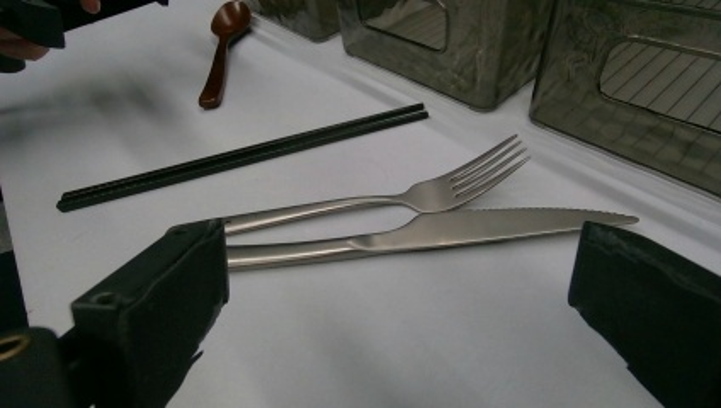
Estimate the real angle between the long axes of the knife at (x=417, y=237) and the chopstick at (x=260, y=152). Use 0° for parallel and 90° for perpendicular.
9 degrees
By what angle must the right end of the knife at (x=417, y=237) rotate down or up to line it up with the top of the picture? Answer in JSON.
{"turn": "down", "degrees": 8}
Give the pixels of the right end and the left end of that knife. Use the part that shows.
(x=635, y=206) and (x=227, y=263)
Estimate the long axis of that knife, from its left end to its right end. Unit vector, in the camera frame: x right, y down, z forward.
[0.99, -0.15, -0.07]
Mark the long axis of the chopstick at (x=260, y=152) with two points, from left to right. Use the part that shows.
(x=56, y=204) and (x=427, y=110)
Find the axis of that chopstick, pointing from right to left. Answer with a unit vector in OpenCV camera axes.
[-0.97, 0.25, -0.04]
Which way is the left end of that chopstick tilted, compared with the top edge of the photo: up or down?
Down
